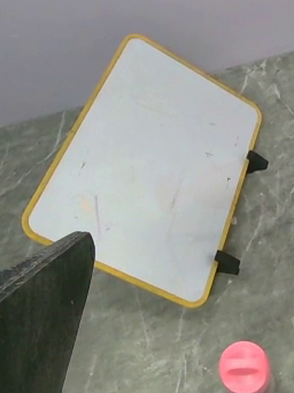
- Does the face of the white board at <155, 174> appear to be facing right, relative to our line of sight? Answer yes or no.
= Yes.
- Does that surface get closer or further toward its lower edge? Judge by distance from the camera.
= Closer.
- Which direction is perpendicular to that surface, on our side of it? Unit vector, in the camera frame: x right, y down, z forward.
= [0.32, -0.33, -0.89]
